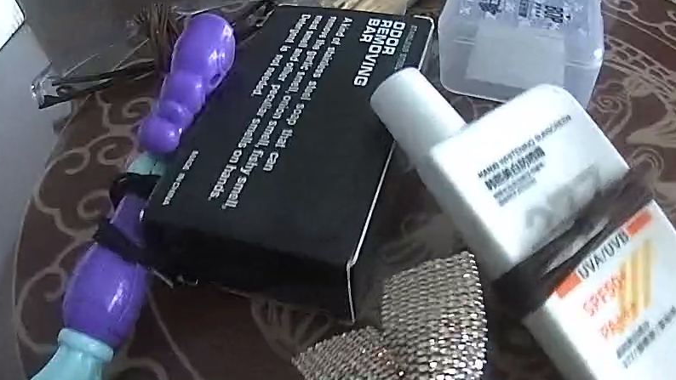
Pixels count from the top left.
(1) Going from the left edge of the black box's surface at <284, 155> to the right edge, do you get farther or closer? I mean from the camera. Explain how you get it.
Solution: Normal (right, down, forward): [-0.08, -0.61, -0.79]
Result: closer
